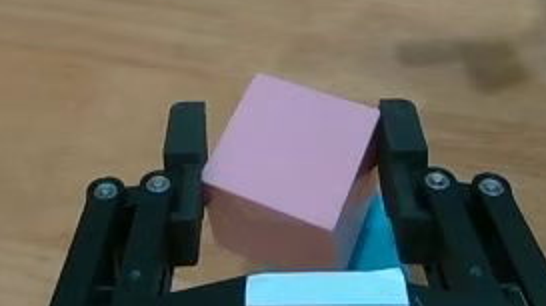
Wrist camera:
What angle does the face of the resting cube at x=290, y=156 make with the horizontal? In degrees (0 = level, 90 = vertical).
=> 5°
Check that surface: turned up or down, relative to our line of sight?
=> Up
